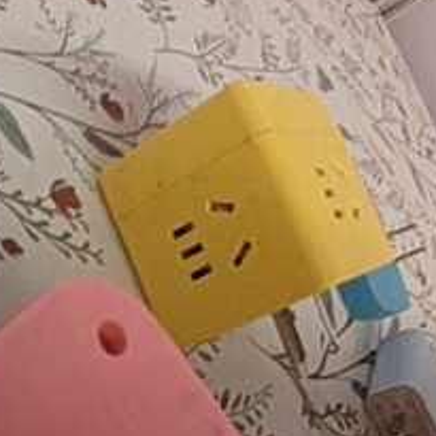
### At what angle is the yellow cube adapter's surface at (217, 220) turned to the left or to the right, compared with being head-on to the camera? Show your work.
Normal (right, down, forward): [-0.49, 0.08, -0.87]
Result: 30 degrees to the left

